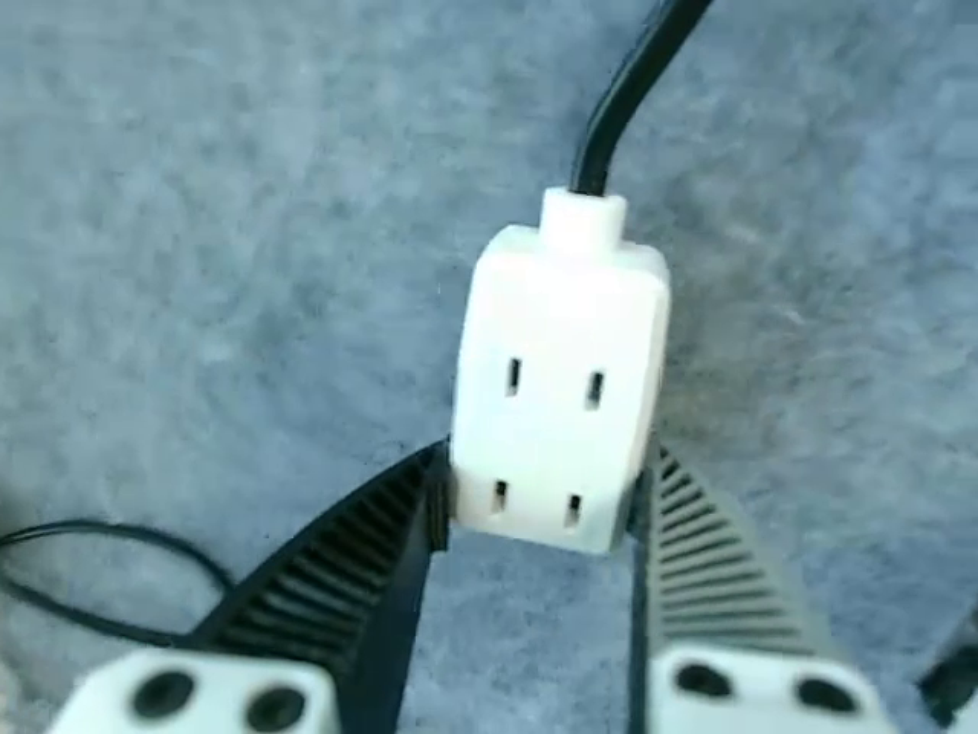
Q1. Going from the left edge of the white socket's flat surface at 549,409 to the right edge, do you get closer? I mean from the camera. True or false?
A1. True

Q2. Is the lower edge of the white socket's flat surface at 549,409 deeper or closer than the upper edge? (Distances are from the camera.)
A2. Deeper

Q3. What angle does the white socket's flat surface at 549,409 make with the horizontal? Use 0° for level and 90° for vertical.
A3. 5°

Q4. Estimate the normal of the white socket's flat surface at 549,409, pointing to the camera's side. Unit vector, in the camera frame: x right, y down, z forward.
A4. [-0.25, 0.32, -0.92]

